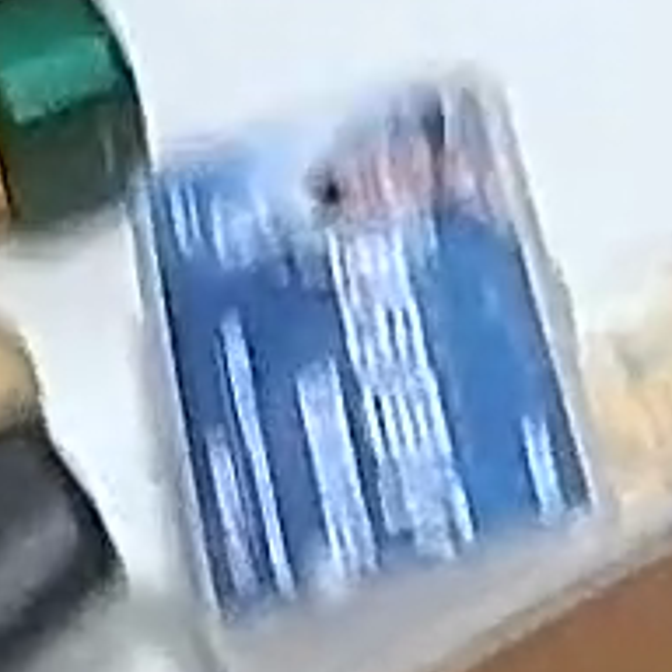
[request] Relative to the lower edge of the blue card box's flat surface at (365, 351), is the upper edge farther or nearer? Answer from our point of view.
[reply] Farther
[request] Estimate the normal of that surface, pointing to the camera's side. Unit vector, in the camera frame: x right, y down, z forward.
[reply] x=-0.21, y=-0.55, z=-0.81
